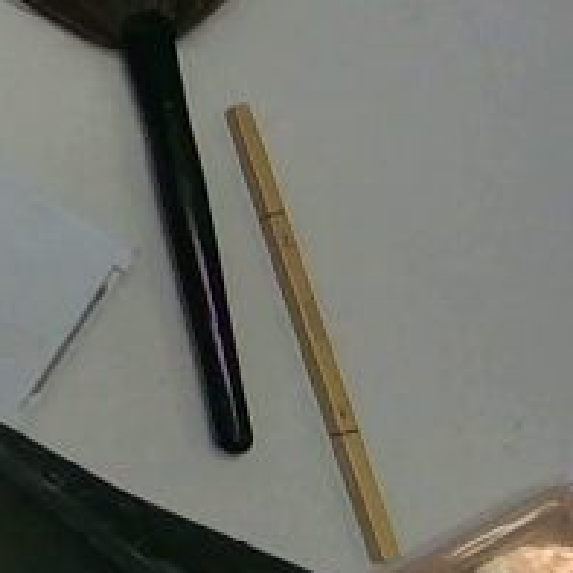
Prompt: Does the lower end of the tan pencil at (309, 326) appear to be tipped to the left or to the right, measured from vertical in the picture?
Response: Right

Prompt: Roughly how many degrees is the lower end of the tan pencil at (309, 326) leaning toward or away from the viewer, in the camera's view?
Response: 6° toward

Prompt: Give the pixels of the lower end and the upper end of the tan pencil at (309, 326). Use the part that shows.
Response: (385, 561) and (236, 106)

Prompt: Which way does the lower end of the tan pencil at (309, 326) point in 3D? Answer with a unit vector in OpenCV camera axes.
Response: [0.27, 0.95, -0.14]

